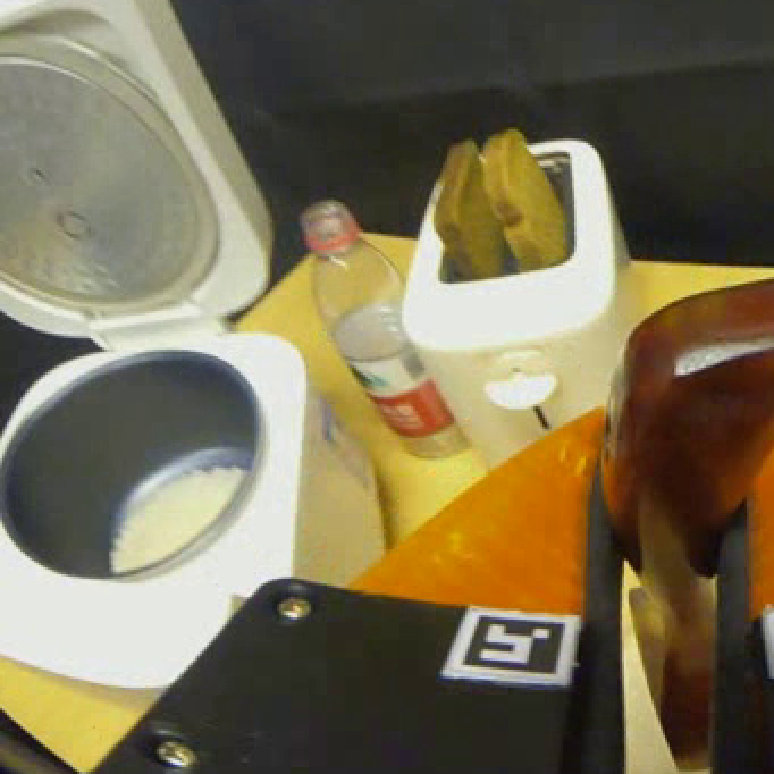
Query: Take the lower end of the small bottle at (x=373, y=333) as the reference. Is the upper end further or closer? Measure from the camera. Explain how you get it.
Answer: Ends: upper (x=318, y=203); lower (x=438, y=459)
Axis, lower to upper (right, down, forward): (-0.33, -0.77, -0.56)
Result: Closer
